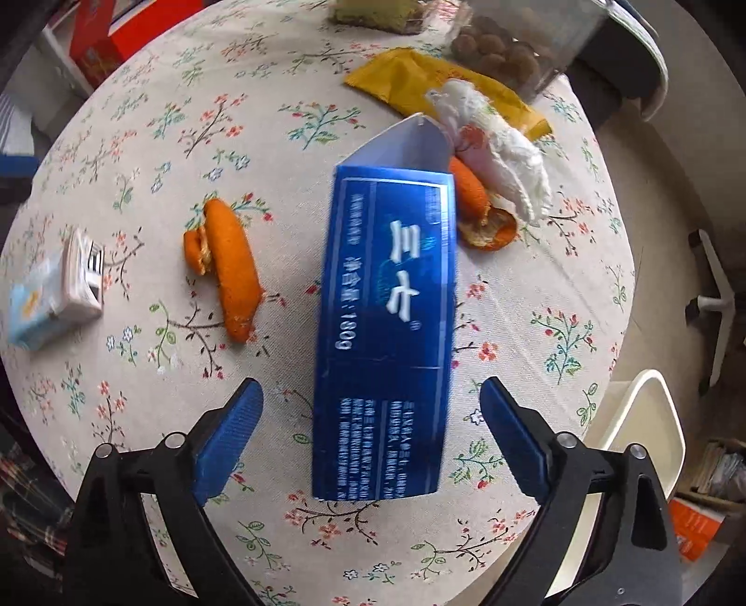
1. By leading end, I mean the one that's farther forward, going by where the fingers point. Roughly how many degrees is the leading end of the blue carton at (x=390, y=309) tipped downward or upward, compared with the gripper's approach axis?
upward by 71 degrees
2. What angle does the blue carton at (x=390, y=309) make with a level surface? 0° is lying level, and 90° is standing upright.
3 degrees
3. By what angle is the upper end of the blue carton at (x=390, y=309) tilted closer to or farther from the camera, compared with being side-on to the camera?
farther from the camera by 6 degrees
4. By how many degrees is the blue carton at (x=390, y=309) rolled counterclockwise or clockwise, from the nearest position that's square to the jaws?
clockwise by 5 degrees
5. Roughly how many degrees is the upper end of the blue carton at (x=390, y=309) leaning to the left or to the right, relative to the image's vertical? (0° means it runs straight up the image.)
to the right by 4 degrees
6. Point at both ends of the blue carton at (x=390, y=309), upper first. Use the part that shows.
(x=403, y=112) and (x=372, y=505)
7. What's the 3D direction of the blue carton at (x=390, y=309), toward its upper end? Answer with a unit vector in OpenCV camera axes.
x=0.08, y=-0.99, z=0.08
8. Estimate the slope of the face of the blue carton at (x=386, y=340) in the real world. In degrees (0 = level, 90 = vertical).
3 degrees
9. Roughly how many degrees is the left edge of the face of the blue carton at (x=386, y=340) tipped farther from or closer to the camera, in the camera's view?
closer to the camera by 6 degrees
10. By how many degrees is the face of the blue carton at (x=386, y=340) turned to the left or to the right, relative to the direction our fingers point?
to the right by 4 degrees
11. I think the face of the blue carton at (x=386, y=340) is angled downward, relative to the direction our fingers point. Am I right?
no
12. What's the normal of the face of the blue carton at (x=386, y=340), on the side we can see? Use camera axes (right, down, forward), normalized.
x=0.06, y=-0.08, z=-0.99
